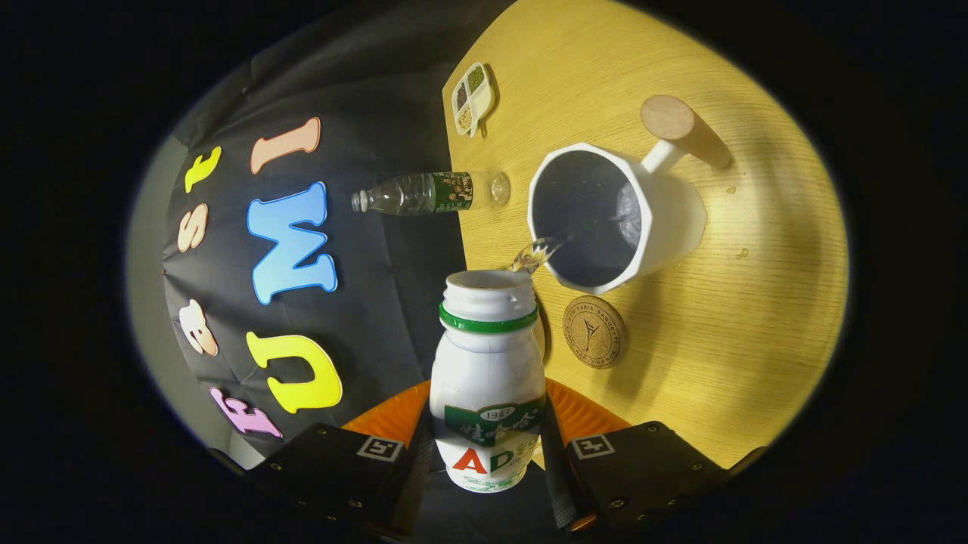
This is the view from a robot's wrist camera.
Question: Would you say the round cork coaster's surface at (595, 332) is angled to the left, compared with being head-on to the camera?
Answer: Yes.

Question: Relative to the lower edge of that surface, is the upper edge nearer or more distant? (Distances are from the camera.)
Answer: Nearer.

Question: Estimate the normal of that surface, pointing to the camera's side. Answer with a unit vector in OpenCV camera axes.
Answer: x=-0.90, y=0.17, z=-0.39

